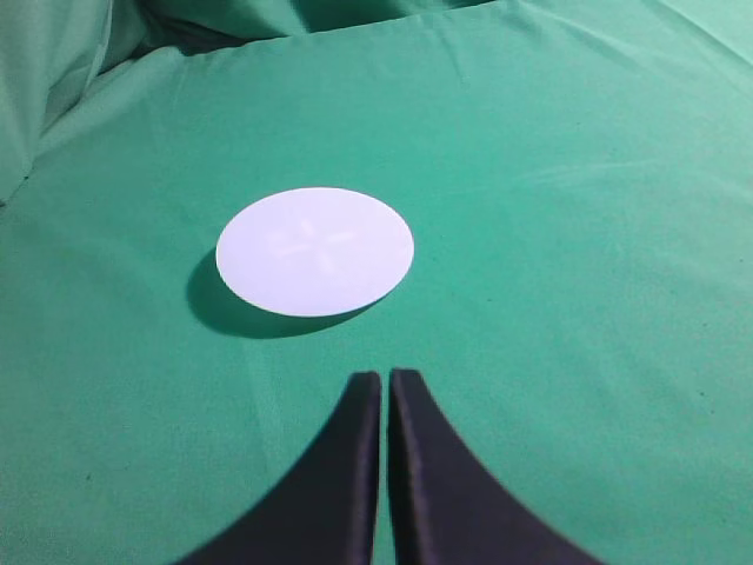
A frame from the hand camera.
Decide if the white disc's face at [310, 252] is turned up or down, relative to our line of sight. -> up
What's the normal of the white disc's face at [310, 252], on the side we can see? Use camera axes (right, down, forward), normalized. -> x=-0.03, y=-0.72, z=-0.70
